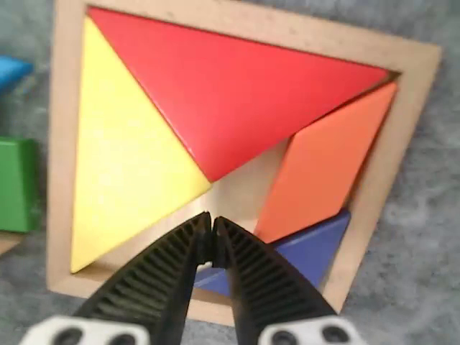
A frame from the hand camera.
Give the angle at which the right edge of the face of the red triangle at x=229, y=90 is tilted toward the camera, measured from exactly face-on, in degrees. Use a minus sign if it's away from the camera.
4
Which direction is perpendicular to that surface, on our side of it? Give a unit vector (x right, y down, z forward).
x=-0.07, y=0.25, z=-0.97
